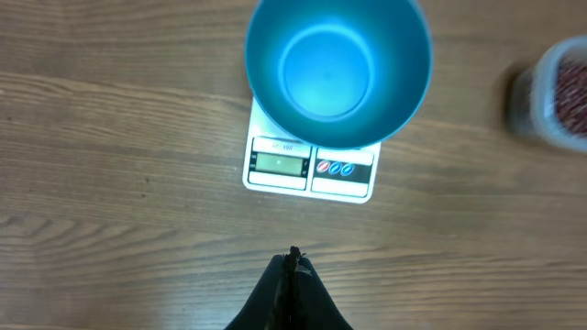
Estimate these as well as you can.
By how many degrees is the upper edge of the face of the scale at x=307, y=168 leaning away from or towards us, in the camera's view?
7 degrees towards us.
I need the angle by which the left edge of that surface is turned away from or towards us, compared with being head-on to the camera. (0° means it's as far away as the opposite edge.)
6 degrees towards us.
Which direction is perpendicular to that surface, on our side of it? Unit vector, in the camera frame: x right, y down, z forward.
(0.06, 0.11, -0.99)
